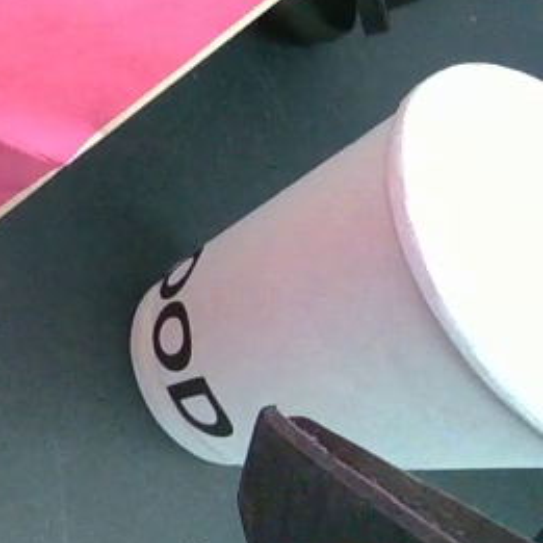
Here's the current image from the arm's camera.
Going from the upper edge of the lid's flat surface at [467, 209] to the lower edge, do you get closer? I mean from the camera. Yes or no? Yes
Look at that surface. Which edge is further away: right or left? Right
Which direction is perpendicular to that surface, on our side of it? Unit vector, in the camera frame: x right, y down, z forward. [0.65, -0.31, -0.69]
